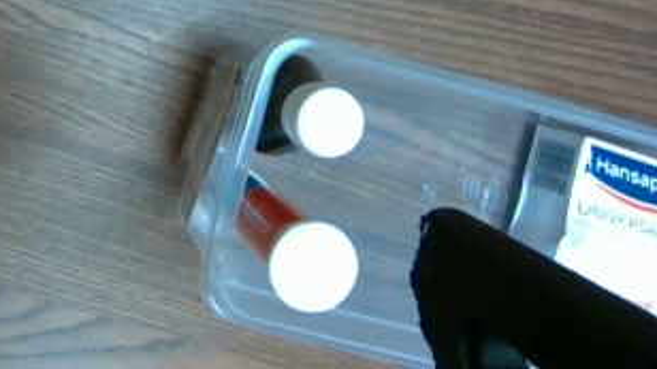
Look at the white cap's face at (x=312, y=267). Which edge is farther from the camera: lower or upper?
Lower
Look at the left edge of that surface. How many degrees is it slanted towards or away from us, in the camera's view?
Towards by 21 deg
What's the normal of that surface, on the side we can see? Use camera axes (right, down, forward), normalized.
x=0.36, y=0.26, z=-0.90
